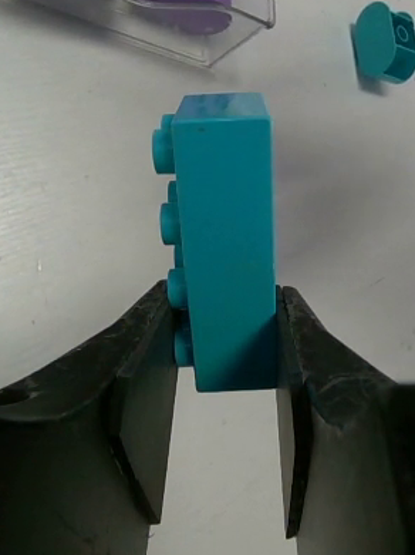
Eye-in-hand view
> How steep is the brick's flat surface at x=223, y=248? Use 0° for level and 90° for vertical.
47°.
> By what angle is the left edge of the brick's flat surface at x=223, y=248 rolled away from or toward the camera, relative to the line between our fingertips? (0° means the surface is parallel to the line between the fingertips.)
4° toward.
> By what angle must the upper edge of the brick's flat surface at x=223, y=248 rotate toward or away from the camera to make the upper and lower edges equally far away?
Turn it 22° away from the camera.
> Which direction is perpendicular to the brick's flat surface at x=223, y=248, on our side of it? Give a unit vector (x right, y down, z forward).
x=-0.01, y=0.43, z=-0.90
